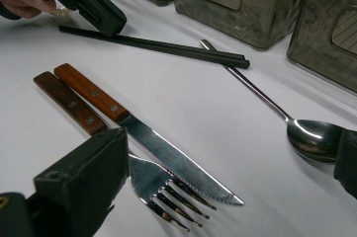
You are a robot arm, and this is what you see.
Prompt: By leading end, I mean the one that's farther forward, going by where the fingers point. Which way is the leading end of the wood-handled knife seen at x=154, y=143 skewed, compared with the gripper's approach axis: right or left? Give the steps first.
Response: Ends: left x=58, y=66; right x=239, y=210
Axis, right to left (right, down, forward): x=-0.73, y=-0.51, z=0.46
Fingers: x=0.13, y=-0.31, z=0.94
Result: Left

